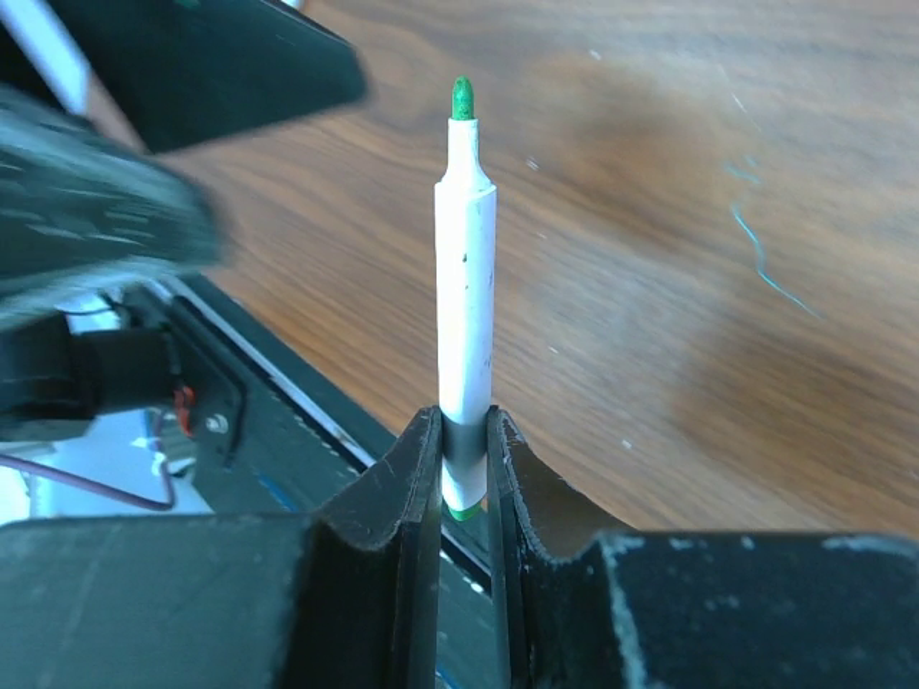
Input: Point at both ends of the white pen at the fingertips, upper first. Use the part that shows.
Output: column 463, row 78 and column 465, row 518
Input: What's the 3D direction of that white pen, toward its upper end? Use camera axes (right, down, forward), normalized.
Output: x=-0.01, y=-0.89, z=-0.46
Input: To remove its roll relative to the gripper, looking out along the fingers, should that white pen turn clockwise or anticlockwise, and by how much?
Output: 0°
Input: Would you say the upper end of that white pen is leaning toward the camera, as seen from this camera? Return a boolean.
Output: true
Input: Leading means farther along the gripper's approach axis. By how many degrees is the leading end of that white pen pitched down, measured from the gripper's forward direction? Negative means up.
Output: -68
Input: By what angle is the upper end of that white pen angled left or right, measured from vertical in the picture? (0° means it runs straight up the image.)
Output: 0°
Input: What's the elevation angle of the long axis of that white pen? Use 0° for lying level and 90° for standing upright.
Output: 16°
